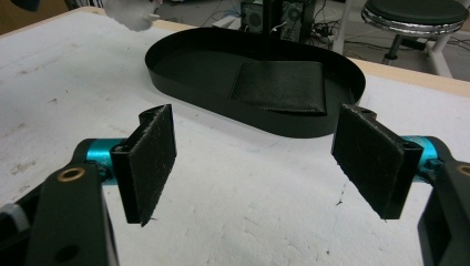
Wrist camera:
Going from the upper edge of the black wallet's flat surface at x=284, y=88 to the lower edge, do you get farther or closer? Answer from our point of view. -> closer
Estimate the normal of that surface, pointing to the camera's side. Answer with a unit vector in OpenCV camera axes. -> [-0.12, -0.68, -0.73]
